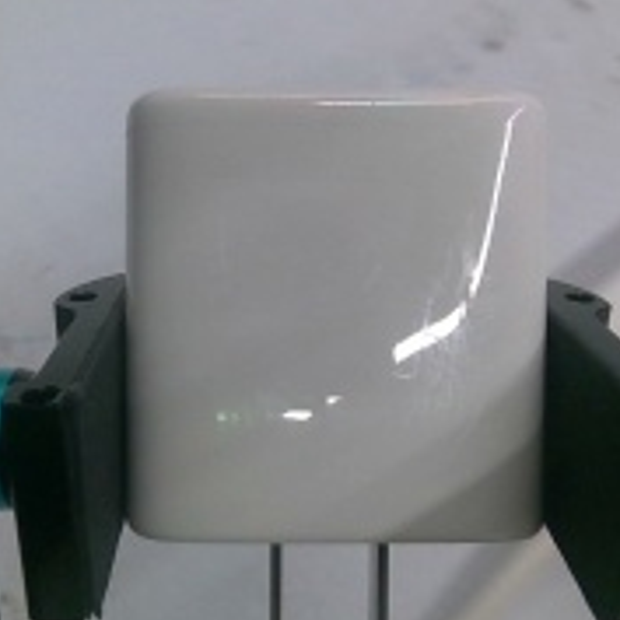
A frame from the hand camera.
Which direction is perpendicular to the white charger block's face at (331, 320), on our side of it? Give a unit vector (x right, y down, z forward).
x=0.07, y=0.00, z=-1.00
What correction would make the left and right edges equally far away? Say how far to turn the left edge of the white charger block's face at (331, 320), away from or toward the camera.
Turn it 6 degrees away from the camera.
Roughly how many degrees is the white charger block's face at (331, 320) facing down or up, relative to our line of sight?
1 degree down.
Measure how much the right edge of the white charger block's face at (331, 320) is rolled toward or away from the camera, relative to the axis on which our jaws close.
0 degrees.
